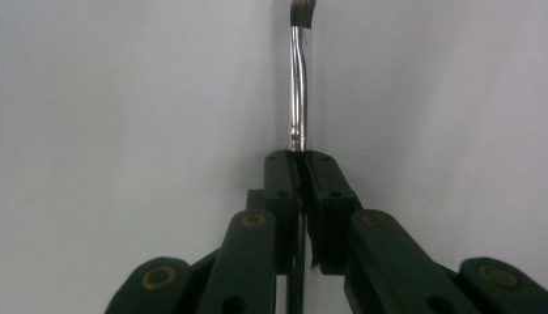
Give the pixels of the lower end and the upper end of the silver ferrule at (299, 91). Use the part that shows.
(297, 151) and (301, 26)
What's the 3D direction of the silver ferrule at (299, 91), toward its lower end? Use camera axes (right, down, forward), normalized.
x=-0.01, y=0.98, z=0.21
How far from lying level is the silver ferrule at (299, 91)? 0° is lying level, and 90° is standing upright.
0 degrees.
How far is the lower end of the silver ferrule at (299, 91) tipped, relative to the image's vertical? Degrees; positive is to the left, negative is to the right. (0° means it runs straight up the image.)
2
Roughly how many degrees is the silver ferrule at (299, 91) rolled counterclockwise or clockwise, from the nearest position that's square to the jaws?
1 degree CW.
